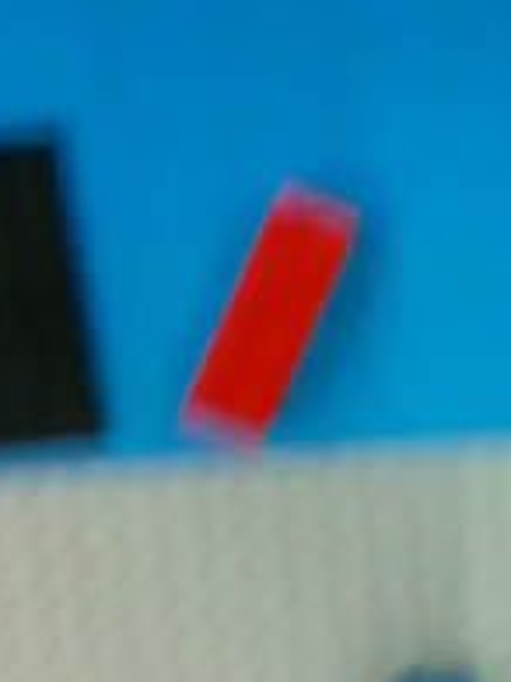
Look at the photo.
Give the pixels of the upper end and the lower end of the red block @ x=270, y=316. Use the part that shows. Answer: x=326, y=194 and x=213, y=440
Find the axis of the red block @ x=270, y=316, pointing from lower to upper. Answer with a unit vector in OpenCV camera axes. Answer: x=0.40, y=-0.90, z=-0.16
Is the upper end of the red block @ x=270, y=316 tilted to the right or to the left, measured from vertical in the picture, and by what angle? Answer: Right by 25°
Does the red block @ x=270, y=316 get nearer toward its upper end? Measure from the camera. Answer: Yes
